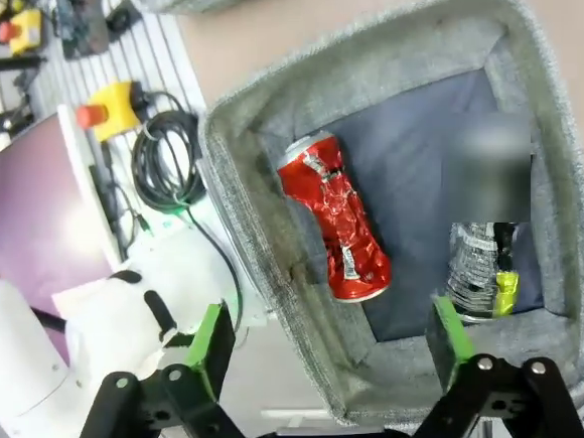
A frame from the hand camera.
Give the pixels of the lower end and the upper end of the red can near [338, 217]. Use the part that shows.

[374, 296] and [302, 138]

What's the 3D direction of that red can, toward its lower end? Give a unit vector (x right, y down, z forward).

x=0.43, y=0.85, z=0.32

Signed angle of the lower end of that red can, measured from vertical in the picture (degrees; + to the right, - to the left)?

24

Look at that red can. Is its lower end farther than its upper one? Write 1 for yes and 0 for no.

1

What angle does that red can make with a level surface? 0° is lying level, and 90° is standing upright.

9°.

